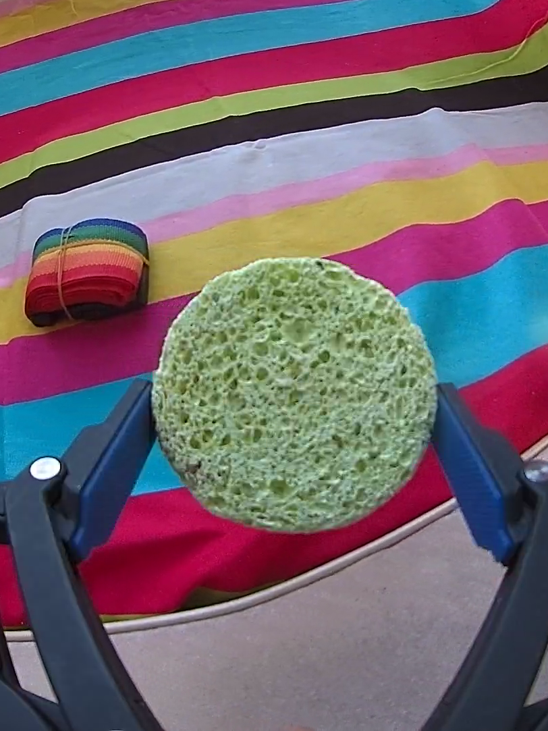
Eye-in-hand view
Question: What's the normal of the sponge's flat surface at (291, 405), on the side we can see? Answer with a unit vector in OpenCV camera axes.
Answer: [-0.05, -0.18, -0.98]

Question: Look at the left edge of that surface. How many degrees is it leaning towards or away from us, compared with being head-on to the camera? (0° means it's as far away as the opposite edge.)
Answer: 1° away

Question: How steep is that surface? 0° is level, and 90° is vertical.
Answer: 13°

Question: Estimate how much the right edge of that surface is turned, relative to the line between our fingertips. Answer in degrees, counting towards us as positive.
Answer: 1

